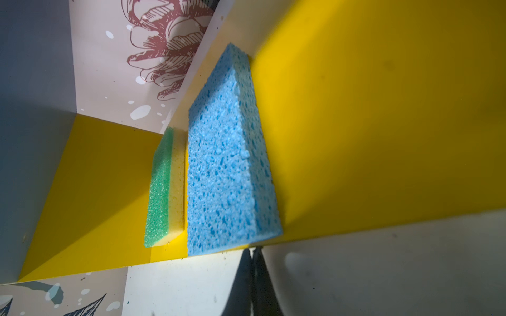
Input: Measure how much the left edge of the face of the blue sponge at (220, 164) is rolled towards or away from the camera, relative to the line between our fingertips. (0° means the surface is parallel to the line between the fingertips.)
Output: 49° away from the camera
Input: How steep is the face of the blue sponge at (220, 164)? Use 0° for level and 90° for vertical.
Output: 2°
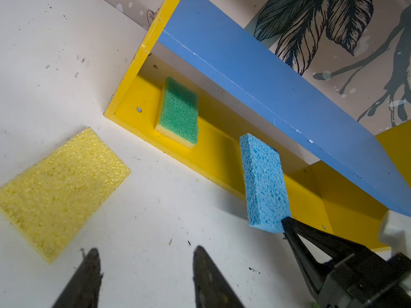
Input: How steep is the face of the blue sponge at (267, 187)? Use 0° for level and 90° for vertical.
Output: 9°
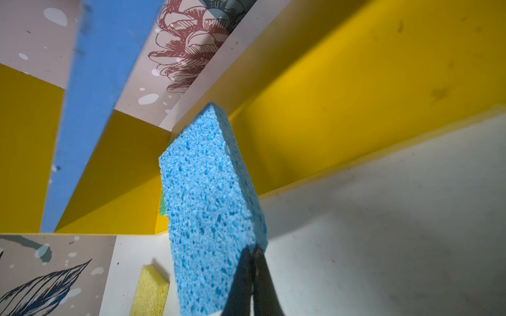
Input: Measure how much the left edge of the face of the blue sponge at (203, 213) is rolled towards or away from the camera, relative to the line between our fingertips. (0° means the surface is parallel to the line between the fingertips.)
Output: 35° away from the camera
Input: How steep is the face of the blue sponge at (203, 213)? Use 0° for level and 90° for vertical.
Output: 11°
